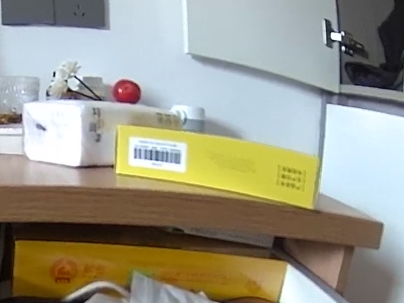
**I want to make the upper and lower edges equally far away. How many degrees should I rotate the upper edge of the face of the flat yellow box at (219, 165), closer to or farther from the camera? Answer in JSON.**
{"turn": "farther", "degrees": 5}

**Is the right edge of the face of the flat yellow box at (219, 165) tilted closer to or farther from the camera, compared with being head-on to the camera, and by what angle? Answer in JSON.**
{"direction": "closer", "degrees": 1}

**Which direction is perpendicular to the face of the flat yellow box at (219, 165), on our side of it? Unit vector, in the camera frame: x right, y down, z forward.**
[-0.06, 0.06, -1.00]

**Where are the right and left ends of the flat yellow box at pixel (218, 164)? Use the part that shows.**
(319, 187) and (115, 150)

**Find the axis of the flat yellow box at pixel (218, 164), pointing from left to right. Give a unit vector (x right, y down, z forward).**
[0.99, 0.12, -0.06]

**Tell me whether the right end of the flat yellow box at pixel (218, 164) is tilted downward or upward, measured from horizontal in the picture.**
Down.

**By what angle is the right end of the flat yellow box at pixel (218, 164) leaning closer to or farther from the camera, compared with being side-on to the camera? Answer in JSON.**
{"direction": "closer", "degrees": 1}

